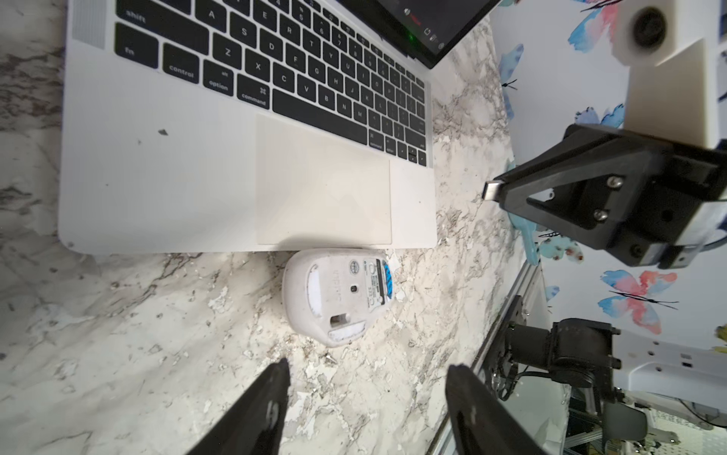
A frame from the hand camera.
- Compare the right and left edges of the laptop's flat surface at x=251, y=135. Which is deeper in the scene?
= right
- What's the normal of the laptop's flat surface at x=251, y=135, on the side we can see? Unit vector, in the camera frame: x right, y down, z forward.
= [0.67, -0.06, -0.74]
